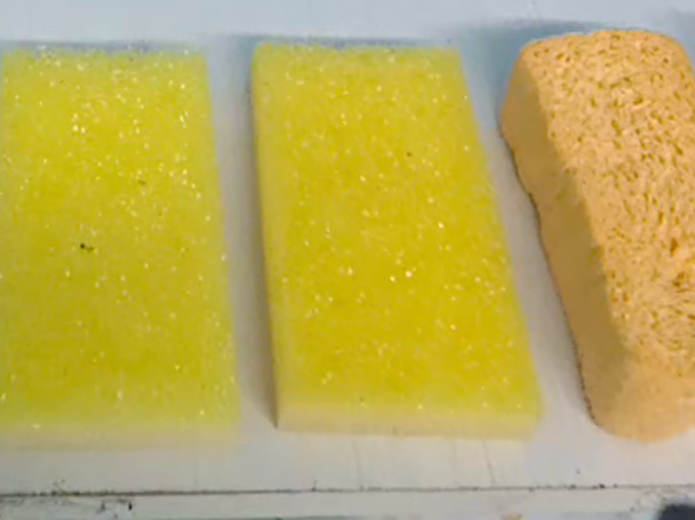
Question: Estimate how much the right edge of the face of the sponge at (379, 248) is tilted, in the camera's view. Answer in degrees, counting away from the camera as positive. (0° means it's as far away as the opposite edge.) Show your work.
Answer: Normal (right, down, forward): x=0.20, y=-0.49, z=-0.85
Result: 15

